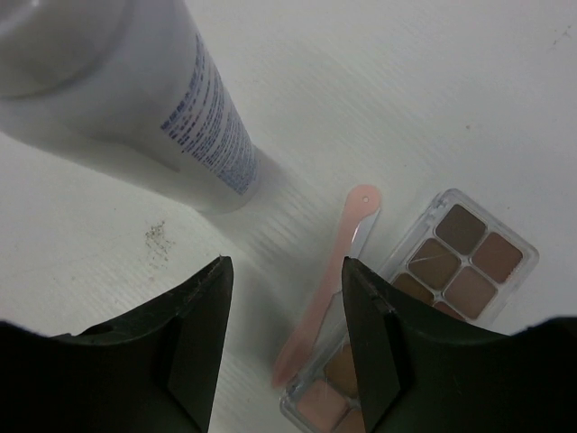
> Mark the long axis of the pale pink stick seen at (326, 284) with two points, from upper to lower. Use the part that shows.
(368, 184) and (281, 391)
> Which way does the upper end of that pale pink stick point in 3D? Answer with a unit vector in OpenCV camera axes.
[0.39, -0.92, 0.07]
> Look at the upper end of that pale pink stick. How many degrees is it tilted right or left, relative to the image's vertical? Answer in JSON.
{"direction": "right", "degrees": 23}
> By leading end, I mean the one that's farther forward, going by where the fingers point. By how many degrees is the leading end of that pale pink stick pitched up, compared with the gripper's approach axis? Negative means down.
36
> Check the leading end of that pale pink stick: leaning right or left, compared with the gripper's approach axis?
right
